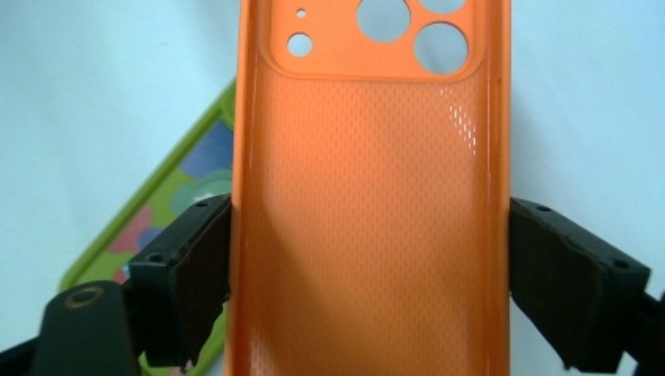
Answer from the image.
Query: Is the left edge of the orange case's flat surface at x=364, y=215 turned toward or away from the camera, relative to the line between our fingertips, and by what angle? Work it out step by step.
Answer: Normal (right, down, forward): (-0.03, -0.06, -1.00)
Line between the fingertips: (1.00, 0.01, 0.01)
Result: away by 2 degrees
